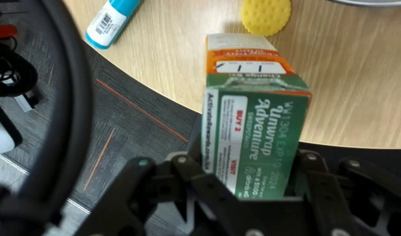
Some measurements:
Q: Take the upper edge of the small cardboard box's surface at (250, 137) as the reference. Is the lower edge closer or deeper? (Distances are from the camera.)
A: Deeper.
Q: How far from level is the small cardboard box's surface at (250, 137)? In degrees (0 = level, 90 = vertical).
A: 12 degrees.
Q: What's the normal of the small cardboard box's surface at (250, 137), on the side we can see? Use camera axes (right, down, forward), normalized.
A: x=-0.01, y=0.49, z=-0.87
